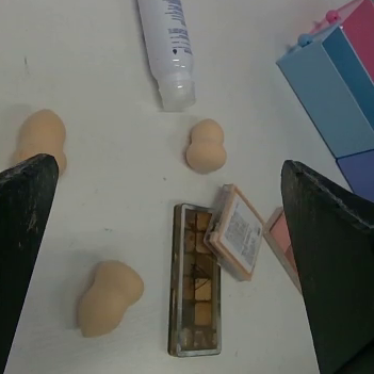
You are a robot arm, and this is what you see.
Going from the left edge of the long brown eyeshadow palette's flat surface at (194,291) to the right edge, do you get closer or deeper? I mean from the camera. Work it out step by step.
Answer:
Normal (right, down, forward): [0.62, -0.15, -0.77]
Result: deeper
